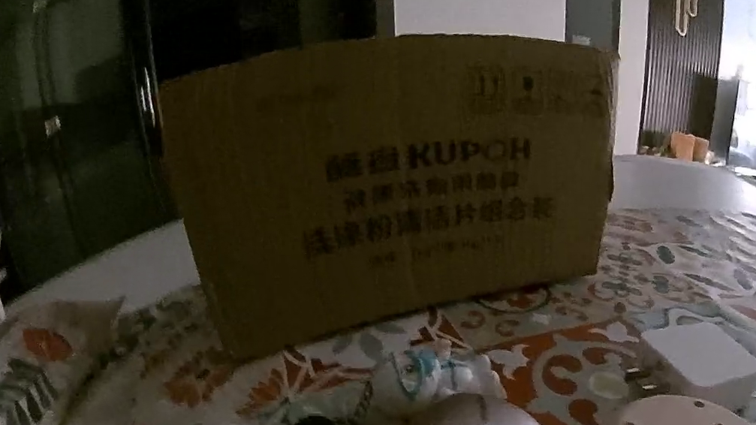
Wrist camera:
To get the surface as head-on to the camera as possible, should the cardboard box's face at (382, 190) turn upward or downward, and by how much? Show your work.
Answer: Normal (right, down, forward): (0.28, 0.27, -0.92)
Result: turn it up by 14°
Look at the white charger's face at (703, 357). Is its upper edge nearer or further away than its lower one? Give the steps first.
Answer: Normal (right, down, forward): (-0.10, -0.95, -0.30)
Result: further away
